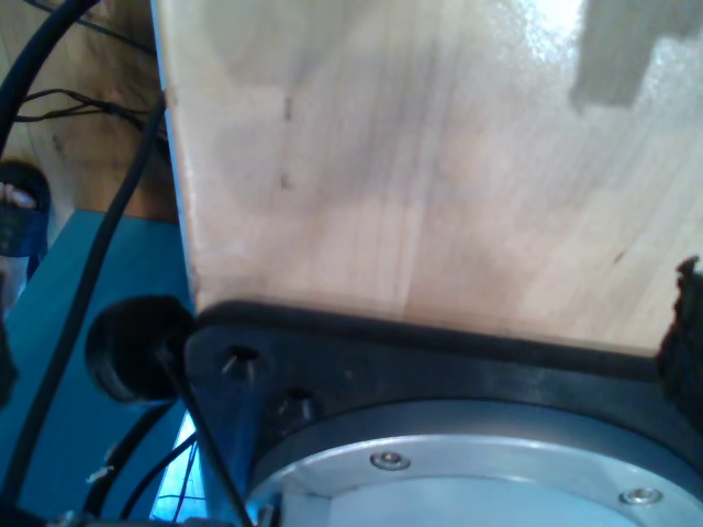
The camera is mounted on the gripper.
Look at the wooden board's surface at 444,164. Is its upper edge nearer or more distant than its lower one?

Nearer

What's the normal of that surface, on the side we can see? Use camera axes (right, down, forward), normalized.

[-0.12, 0.69, -0.71]

